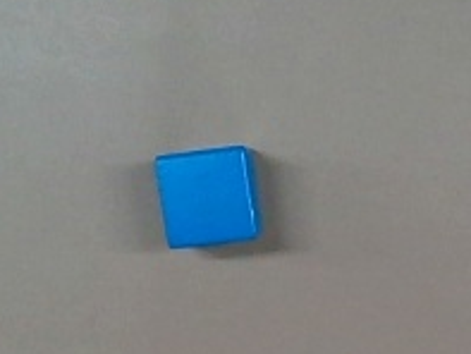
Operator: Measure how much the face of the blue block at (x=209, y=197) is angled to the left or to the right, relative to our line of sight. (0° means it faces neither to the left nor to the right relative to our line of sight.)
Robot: Left by 10°.
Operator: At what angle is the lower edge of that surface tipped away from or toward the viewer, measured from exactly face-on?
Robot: Away by 4°.
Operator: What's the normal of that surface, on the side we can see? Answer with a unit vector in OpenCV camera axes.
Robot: [-0.14, 0.05, -0.99]
